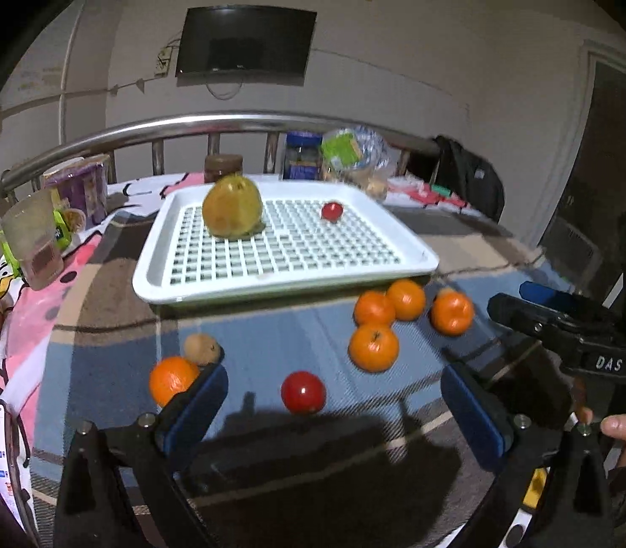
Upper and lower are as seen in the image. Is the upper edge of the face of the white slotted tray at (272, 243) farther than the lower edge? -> Yes
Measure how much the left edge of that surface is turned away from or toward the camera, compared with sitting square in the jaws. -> Toward by 10 degrees
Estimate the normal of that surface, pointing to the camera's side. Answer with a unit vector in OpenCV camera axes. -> x=0.13, y=-0.79, z=-0.60
